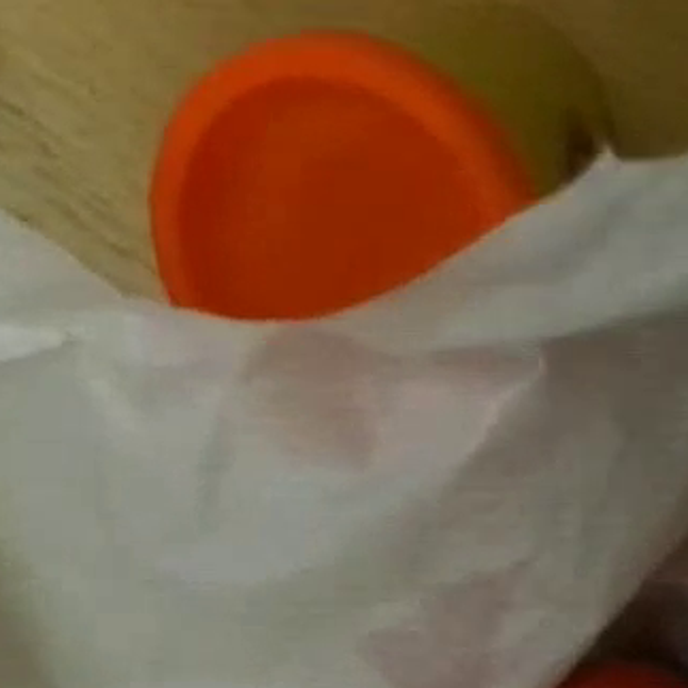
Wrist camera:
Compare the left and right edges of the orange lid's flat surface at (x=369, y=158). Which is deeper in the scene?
left

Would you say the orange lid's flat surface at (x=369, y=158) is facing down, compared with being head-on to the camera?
yes

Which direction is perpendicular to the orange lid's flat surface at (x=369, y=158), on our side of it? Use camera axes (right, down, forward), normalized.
(-0.46, 0.57, -0.68)

